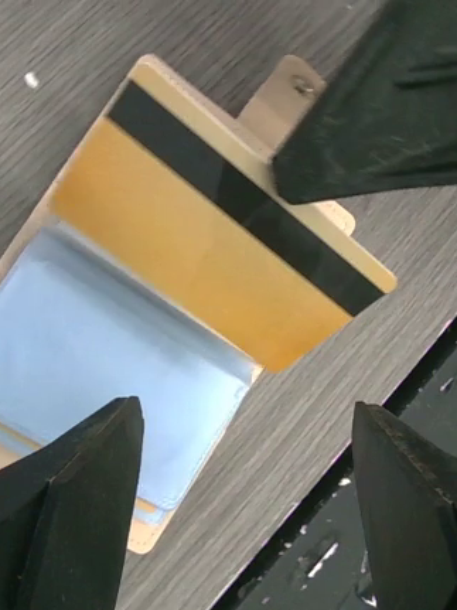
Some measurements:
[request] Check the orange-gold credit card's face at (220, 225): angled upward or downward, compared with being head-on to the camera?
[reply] down
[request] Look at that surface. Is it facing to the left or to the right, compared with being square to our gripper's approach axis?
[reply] left
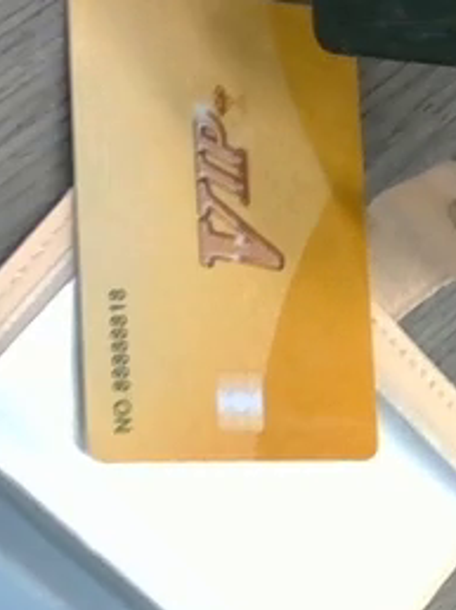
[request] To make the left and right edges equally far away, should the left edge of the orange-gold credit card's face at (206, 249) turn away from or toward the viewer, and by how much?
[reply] turn it away from the viewer by 15 deg
